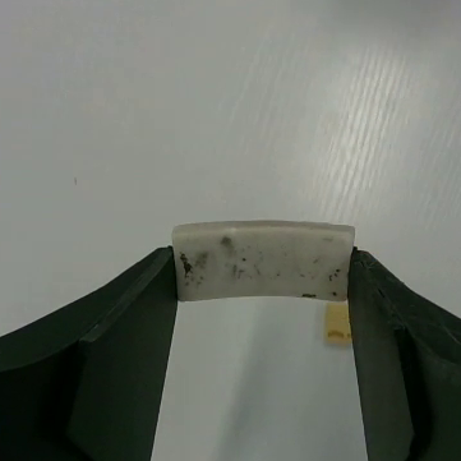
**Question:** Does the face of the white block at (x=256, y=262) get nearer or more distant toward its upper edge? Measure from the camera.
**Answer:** Nearer.

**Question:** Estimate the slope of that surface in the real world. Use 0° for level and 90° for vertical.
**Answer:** 23 degrees.

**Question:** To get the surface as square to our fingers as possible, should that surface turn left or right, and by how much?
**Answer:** Turn it 4 degrees left.

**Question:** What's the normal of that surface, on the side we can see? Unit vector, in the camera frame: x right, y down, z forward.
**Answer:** [-0.04, 0.29, -0.96]

